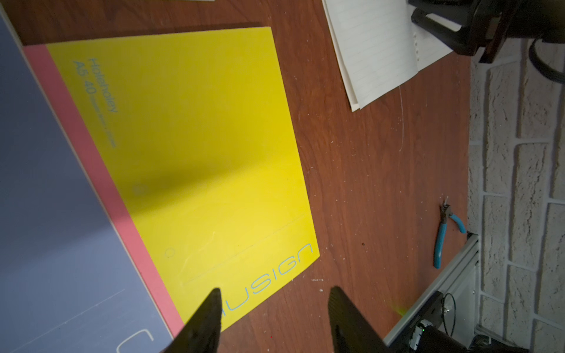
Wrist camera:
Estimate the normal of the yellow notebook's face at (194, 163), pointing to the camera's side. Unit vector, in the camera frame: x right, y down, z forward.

[0.51, 0.11, -0.85]

